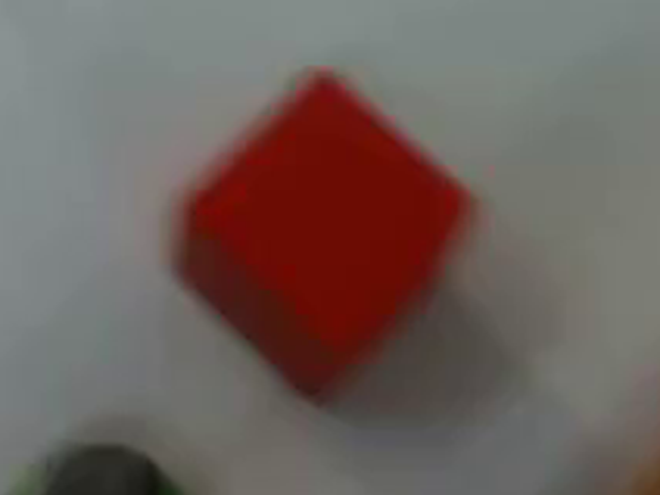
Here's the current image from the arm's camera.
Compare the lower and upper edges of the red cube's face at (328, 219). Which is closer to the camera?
The lower edge.
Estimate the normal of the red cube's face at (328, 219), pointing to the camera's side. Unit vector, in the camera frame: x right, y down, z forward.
x=0.12, y=-0.36, z=-0.93
